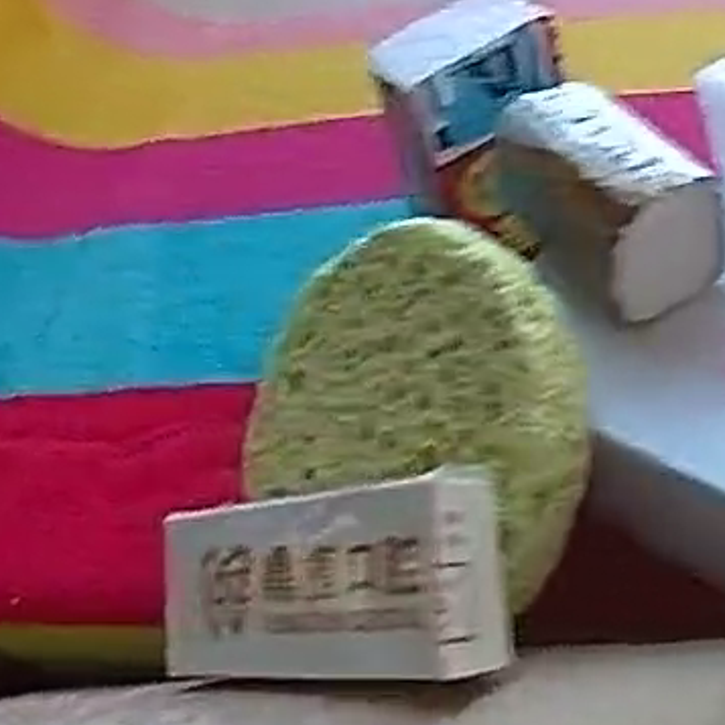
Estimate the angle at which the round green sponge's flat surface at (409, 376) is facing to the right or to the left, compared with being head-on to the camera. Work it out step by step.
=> Normal (right, down, forward): x=-0.73, y=-0.18, z=-0.67
Result: 45° left.
